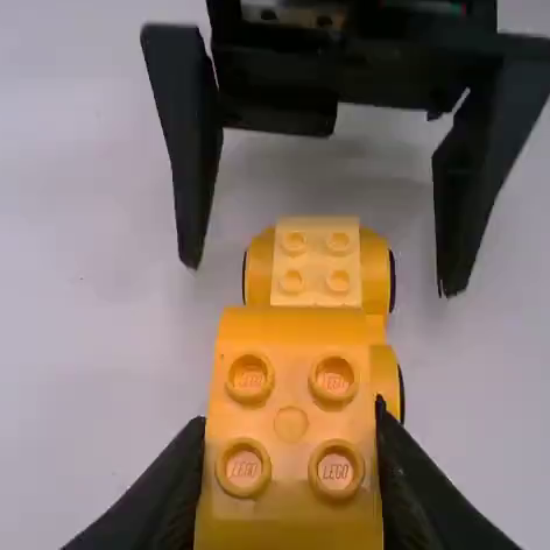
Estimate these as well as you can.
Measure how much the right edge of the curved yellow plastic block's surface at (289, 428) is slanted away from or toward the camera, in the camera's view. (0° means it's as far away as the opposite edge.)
Toward by 2 degrees.
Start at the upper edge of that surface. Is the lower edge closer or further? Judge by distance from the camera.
Closer.
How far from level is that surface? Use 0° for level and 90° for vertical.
4 degrees.
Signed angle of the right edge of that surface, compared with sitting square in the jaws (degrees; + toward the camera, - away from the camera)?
2
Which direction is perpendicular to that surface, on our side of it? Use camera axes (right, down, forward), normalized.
(-0.07, -0.46, -0.89)
